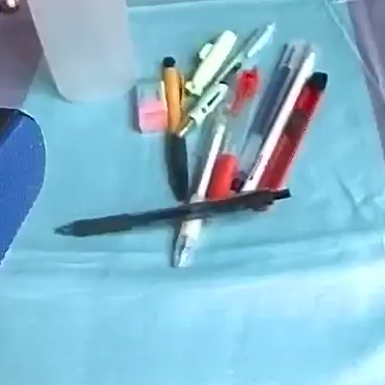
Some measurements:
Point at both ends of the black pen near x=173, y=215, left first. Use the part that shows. x=56, y=230 and x=289, y=193
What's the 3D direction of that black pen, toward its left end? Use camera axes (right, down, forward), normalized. (-0.97, 0.19, 0.15)
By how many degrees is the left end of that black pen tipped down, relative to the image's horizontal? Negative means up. 9
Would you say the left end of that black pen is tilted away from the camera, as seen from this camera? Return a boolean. true
